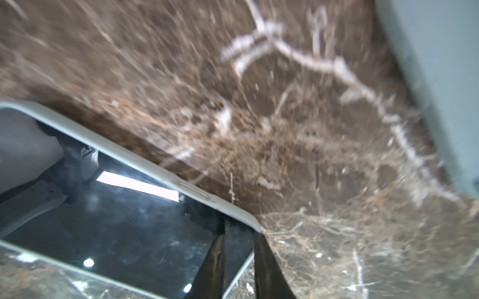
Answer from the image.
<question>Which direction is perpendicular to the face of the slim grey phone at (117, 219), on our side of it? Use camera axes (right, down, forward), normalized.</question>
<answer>[0.11, 0.25, -0.96]</answer>
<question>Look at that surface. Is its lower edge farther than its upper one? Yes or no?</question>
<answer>yes</answer>
